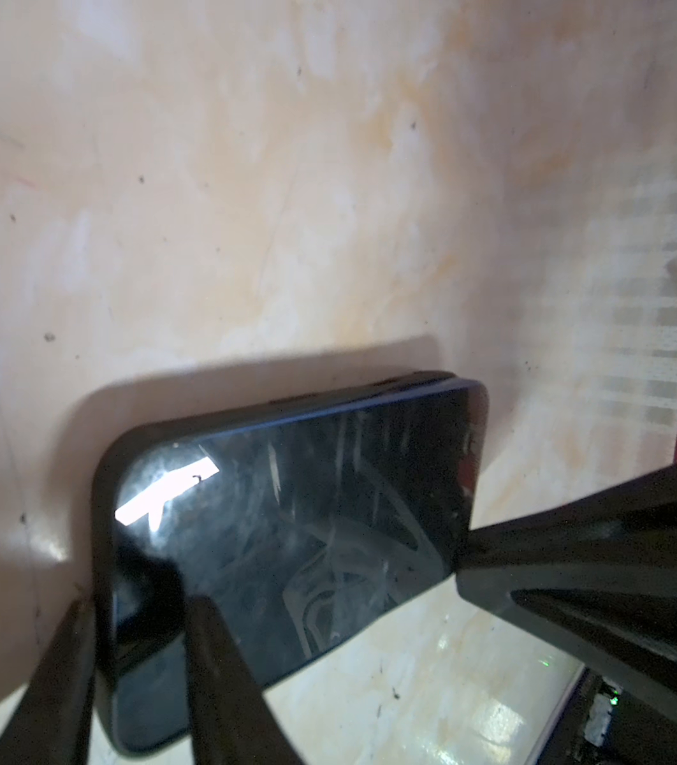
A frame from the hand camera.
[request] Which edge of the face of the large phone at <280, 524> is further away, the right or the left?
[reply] Right
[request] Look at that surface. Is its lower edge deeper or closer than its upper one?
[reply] Deeper
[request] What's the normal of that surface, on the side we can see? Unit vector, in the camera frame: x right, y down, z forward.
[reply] (0.78, 0.18, -0.60)
